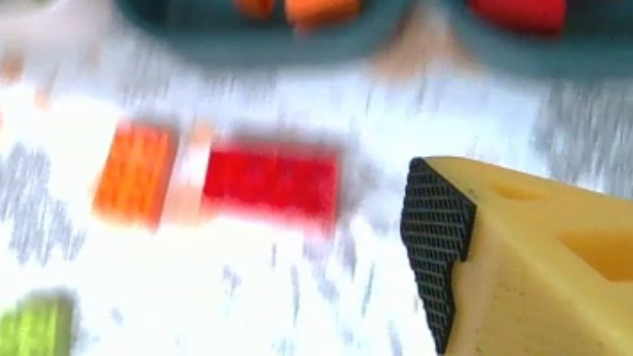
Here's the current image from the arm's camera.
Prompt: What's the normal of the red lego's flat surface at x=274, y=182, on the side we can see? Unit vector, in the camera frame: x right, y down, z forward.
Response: x=-0.11, y=-0.22, z=-0.97

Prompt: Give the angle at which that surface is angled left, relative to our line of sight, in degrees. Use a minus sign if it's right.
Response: 10

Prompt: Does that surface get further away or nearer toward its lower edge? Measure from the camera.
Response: Nearer.

